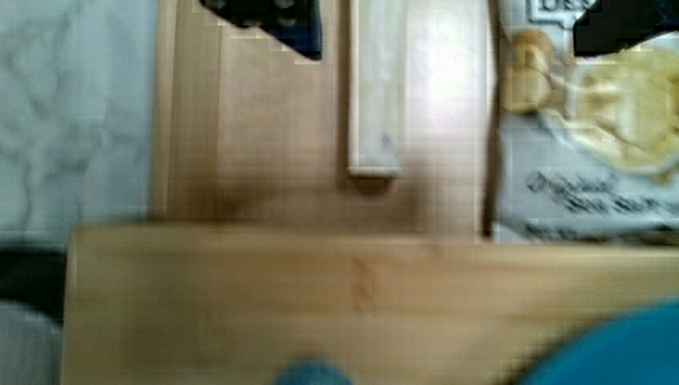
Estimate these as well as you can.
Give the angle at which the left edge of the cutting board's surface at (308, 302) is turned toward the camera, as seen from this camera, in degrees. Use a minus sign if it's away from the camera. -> -3
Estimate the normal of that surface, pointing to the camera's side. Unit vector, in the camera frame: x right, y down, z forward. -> x=0.00, y=-0.03, z=-1.00
